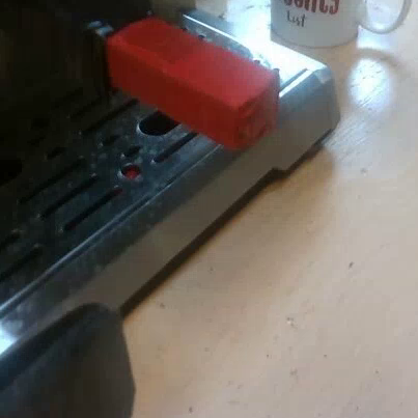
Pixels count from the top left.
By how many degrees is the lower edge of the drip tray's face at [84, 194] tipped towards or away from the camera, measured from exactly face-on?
towards the camera by 45°

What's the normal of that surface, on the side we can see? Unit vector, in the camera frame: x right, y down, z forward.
x=-0.05, y=-0.68, z=-0.73

